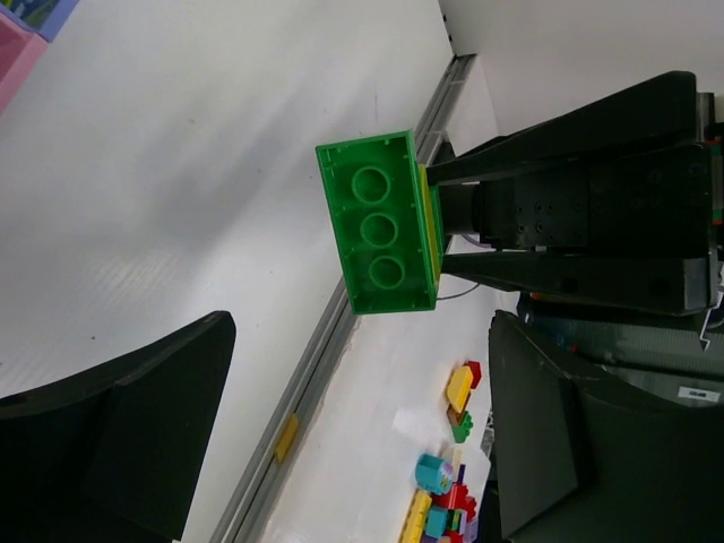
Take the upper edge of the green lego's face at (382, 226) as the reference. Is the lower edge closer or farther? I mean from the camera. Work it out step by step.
Normal (right, down, forward): (-0.16, 0.40, -0.90)
Result: Farther
